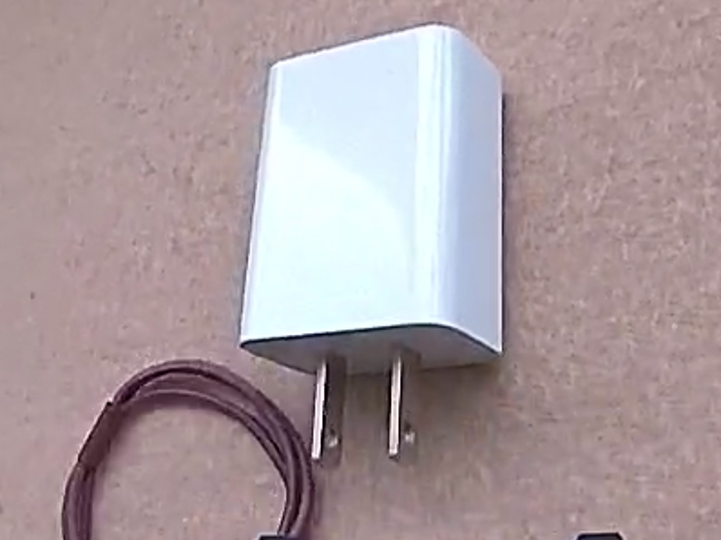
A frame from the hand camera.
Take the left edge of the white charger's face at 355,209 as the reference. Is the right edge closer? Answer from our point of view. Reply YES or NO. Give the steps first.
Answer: Normal (right, down, forward): [-0.48, -0.29, -0.83]
Result: YES
